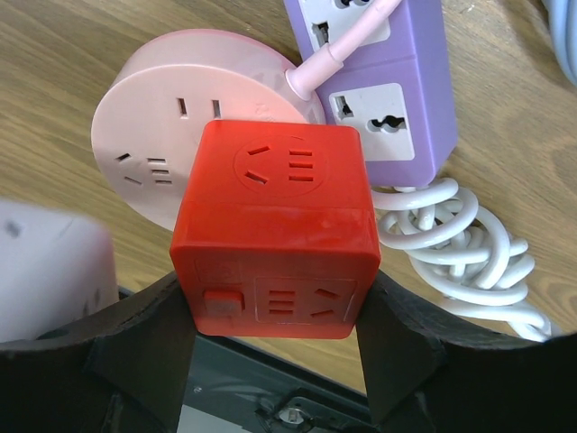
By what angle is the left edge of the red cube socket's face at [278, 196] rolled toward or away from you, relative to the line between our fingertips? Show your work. Normal (right, down, forward): (0.05, -0.61, -0.79)
Line between the fingertips: (1.00, -0.01, -0.01)
Result: Toward by 4°
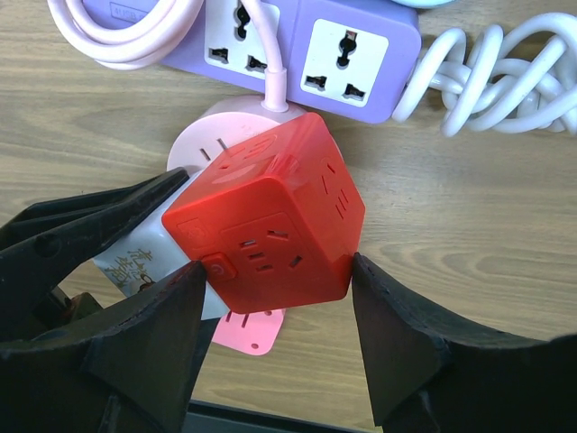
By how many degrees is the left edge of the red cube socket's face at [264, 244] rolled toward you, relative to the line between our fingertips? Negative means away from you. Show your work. Normal (right, down, forward): (-0.20, 0.58, -0.79)
Line between the fingertips: (1.00, -0.01, -0.01)
Result: -11
